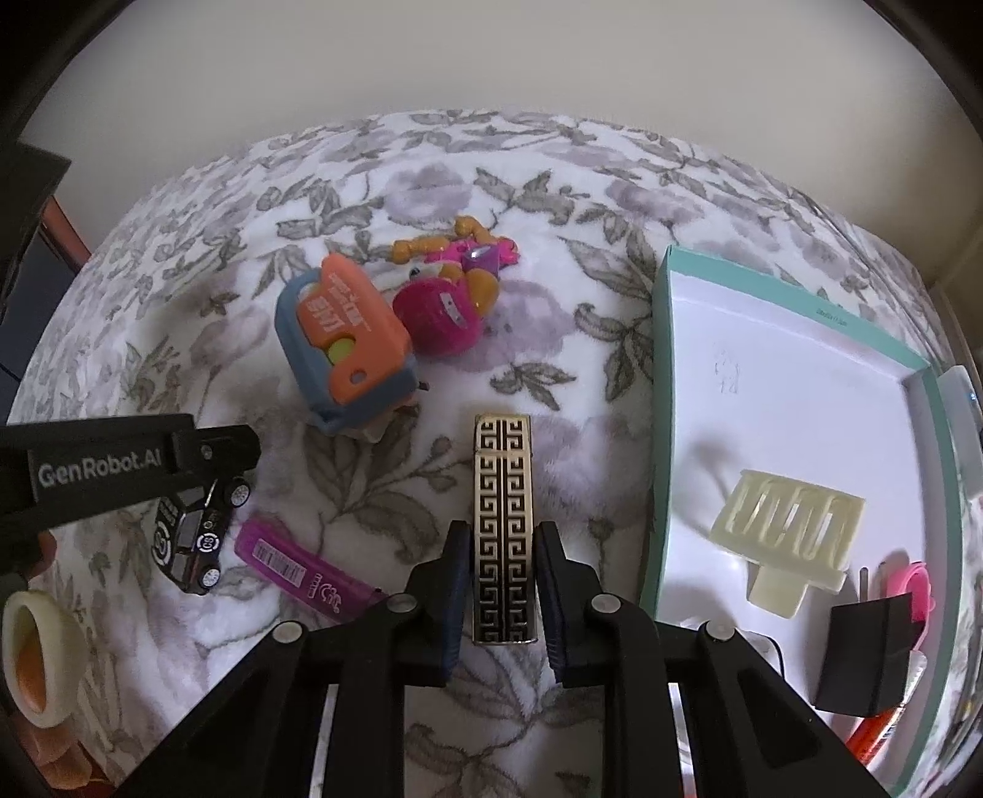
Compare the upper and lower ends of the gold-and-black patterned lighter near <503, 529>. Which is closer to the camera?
the lower end
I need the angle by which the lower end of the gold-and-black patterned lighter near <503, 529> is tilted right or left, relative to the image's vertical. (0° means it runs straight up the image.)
right by 1 degree
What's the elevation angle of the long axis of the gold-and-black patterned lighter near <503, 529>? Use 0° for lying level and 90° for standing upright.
3 degrees
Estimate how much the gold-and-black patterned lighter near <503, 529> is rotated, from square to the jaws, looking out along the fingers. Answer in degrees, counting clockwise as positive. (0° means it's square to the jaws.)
-1
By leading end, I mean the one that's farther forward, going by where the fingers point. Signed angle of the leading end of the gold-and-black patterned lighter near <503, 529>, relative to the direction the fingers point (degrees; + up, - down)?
50
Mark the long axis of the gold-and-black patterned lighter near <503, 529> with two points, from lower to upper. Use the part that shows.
<505, 644> and <501, 414>
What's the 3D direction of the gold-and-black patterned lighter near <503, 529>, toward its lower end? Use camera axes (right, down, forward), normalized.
(0.01, 0.87, -0.50)
